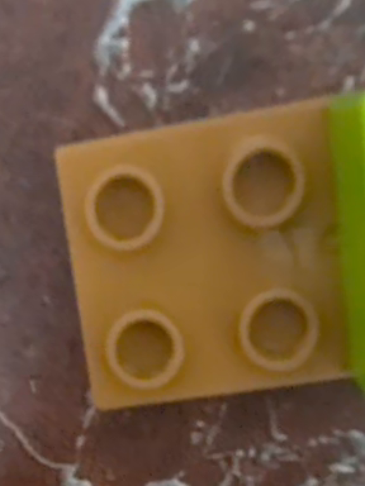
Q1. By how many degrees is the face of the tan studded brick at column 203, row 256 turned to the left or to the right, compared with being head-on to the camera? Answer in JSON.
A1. {"direction": "right", "degrees": 1}

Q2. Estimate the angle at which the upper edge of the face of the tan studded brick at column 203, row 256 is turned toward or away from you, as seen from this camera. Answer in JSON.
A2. {"direction": "toward", "degrees": 6}

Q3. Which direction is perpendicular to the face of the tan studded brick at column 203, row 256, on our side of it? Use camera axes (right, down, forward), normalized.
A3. x=-0.01, y=0.09, z=-1.00

